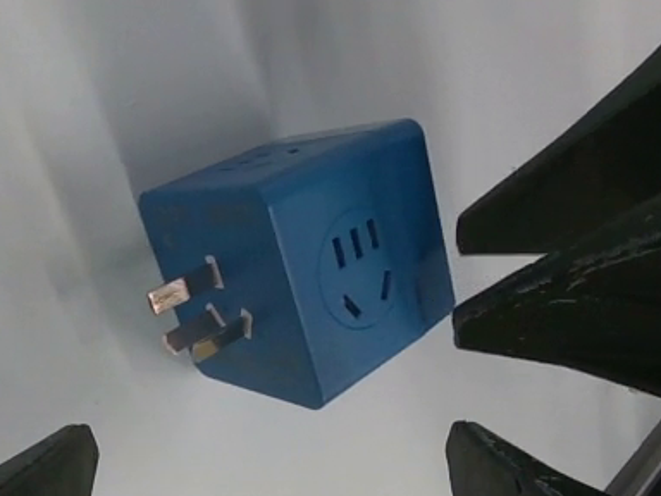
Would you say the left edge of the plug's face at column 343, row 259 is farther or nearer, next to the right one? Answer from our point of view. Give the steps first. Normal (right, down, forward): (0.68, 0.01, -0.73)
Result: nearer
